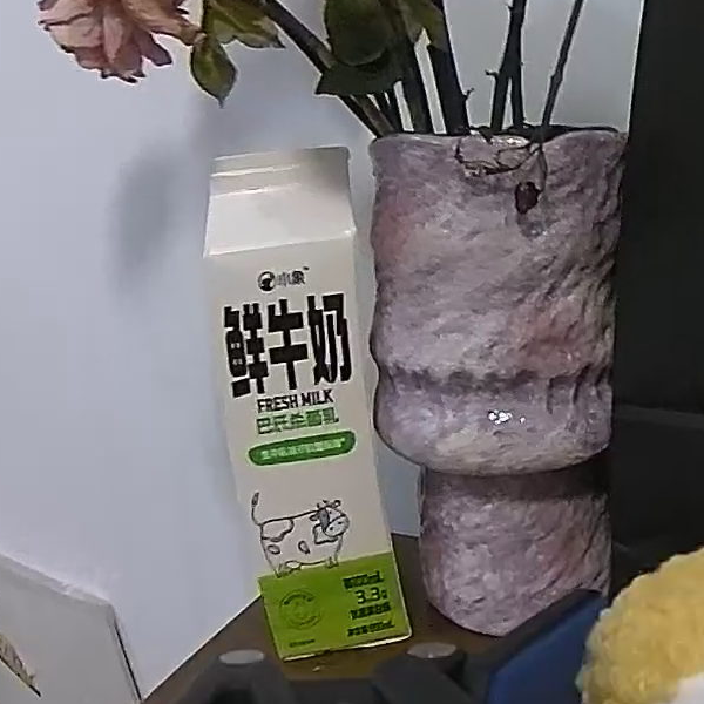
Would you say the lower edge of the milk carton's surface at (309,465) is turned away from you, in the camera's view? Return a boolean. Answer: true
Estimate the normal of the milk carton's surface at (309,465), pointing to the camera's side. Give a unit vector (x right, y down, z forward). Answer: [0.05, 0.22, -0.97]
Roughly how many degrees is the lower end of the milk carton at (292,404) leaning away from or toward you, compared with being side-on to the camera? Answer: away by 15°
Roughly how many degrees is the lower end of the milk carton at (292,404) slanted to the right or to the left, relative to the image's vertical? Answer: right by 8°
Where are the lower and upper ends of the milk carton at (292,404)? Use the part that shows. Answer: (344,651) and (272,152)
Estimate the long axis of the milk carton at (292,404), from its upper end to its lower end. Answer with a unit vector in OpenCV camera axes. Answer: [0.12, 0.97, 0.20]
